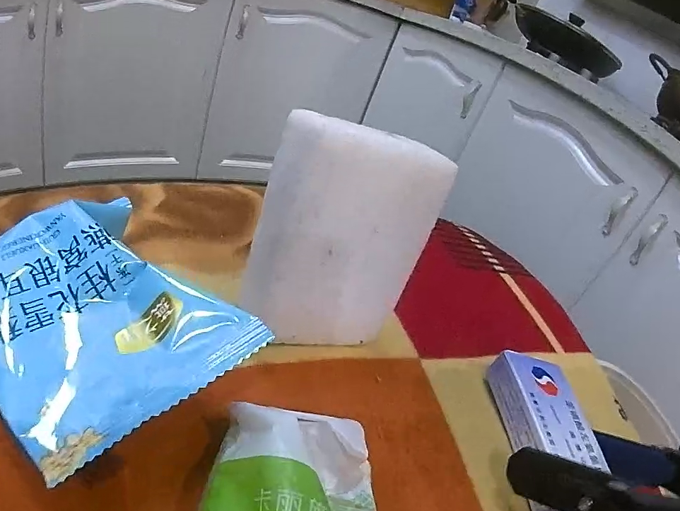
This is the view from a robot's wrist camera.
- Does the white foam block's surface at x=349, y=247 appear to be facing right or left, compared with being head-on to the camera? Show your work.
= Normal (right, down, forward): x=0.37, y=0.52, z=-0.77
Result: right
